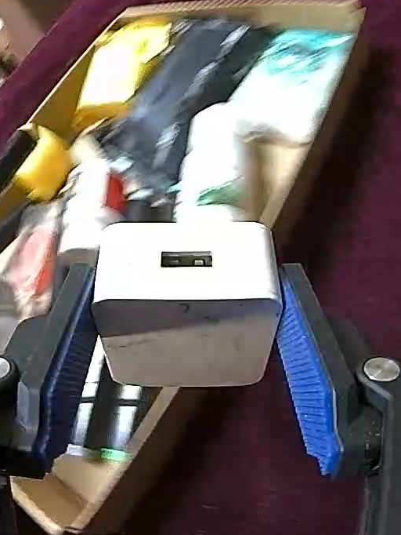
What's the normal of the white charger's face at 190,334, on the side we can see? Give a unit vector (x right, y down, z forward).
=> (0.04, 0.72, -0.69)
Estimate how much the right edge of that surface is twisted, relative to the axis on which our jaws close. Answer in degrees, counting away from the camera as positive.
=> 0
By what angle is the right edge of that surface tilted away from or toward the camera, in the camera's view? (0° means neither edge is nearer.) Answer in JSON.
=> {"direction": "away", "degrees": 2}
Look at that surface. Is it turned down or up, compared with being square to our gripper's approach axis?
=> Down
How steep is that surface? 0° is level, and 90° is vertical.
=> 76°
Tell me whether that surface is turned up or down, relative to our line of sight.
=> Down
